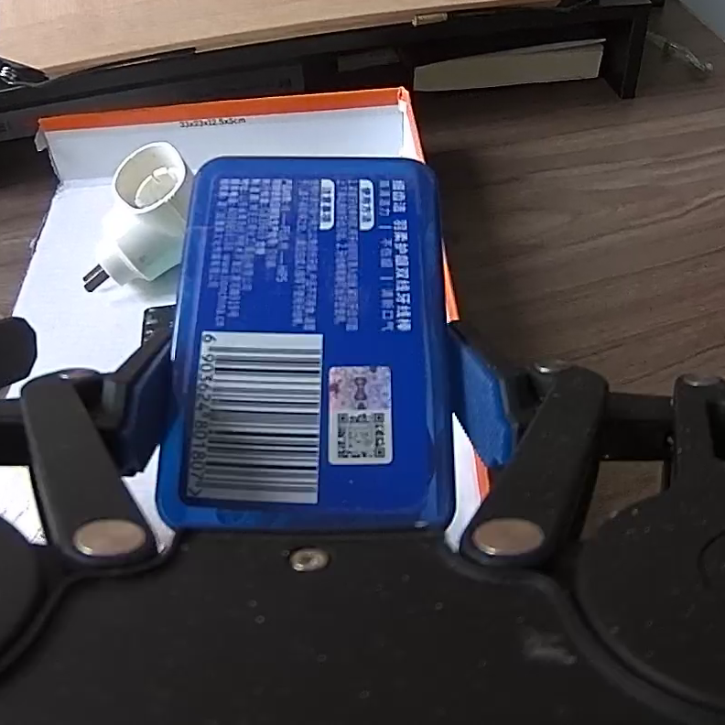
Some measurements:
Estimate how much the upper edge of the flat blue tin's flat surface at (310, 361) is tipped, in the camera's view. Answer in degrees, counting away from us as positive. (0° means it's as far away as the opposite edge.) 20
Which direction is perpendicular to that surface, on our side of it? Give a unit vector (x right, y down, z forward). (0.04, -0.34, -0.94)
